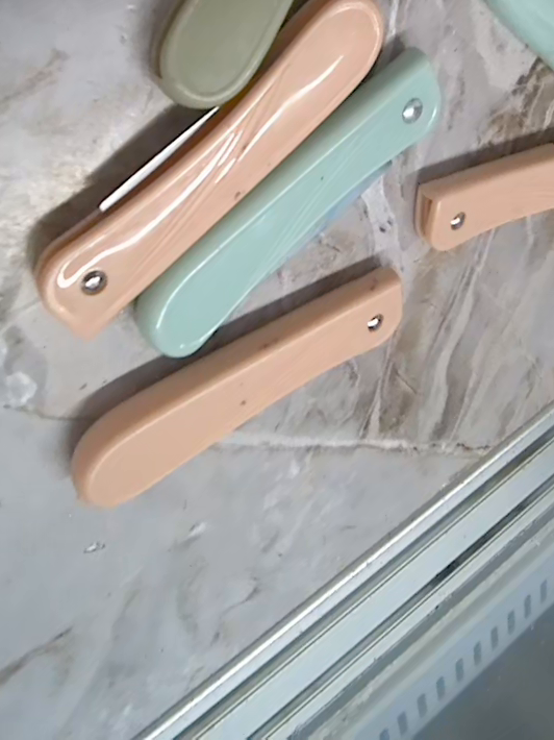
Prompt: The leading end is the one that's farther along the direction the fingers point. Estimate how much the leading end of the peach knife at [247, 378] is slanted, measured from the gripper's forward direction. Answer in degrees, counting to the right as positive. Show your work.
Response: Ends: right [402, 284]; left [74, 485]
Axis, left to right (right, down, forward): (0.85, -0.46, 0.27)
Fingers: (0.04, -0.69, 0.72)
Result: 57

